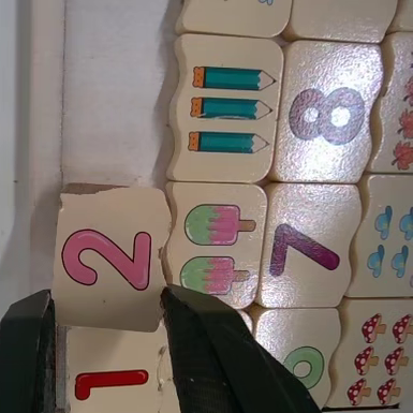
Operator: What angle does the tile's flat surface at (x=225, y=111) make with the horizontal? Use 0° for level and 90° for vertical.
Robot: 1 deg
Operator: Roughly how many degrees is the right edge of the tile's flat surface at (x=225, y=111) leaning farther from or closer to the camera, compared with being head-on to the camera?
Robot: Farther from the camera by 26 deg
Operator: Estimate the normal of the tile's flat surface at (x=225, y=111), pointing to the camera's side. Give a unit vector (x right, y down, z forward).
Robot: x=0.40, y=0.11, z=-0.91
